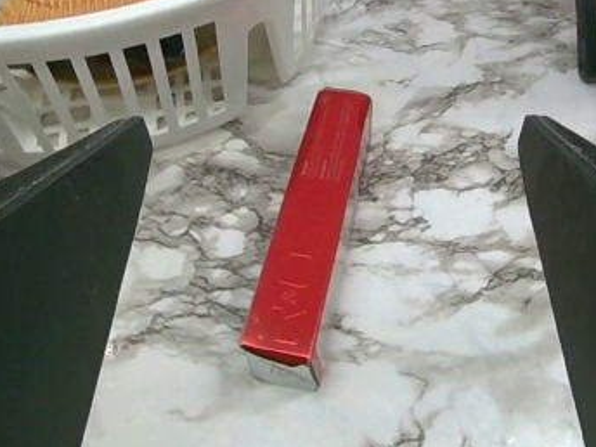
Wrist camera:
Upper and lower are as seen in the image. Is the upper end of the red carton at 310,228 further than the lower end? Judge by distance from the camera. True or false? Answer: true
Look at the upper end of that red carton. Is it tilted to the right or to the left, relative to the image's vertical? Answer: right
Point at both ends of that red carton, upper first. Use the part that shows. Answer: 350,90 and 267,381
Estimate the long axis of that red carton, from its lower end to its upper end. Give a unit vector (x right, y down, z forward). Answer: [0.26, -0.85, 0.46]
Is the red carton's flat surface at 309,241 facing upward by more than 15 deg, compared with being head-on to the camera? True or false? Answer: true
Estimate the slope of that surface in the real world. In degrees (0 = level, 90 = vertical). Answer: 1 deg
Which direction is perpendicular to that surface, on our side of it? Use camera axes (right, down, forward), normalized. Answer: [-0.05, -0.48, -0.88]
